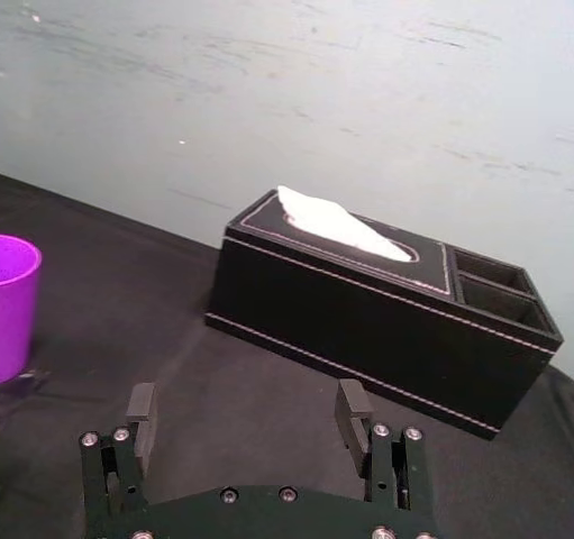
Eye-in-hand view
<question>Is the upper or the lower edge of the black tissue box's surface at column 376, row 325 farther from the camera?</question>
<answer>Lower</answer>
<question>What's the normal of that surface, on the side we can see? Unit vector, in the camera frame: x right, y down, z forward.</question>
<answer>x=-0.26, y=0.38, z=-0.89</answer>
